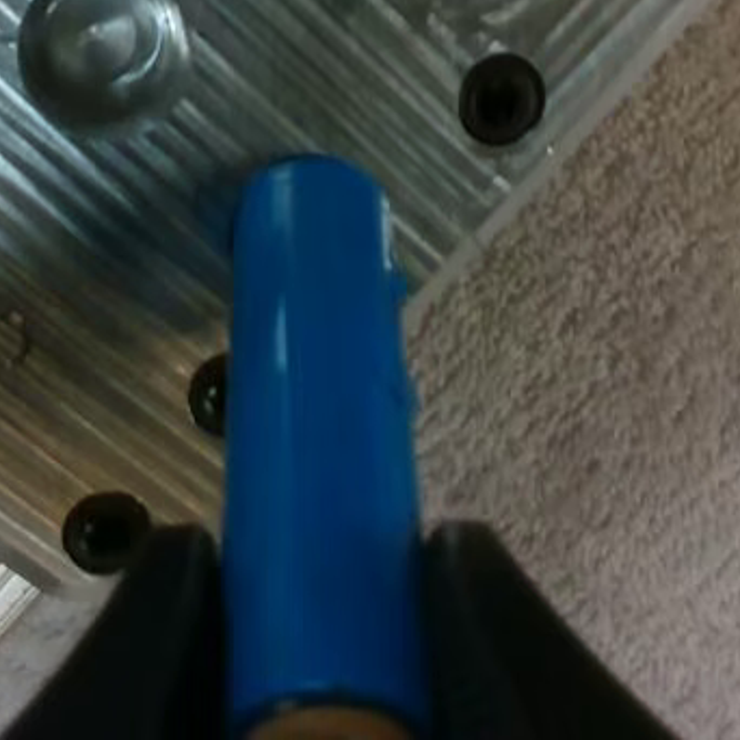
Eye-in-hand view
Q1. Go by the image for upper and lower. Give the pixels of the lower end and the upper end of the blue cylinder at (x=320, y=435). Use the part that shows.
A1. (x=325, y=734) and (x=316, y=158)

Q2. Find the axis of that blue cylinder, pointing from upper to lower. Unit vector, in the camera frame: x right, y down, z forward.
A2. x=0.04, y=0.67, z=-0.74

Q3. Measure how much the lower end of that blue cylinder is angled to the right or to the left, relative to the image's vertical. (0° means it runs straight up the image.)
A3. Right by 1 deg

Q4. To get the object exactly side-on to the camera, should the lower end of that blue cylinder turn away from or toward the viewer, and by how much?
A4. Turn it away from the viewer by 48 deg

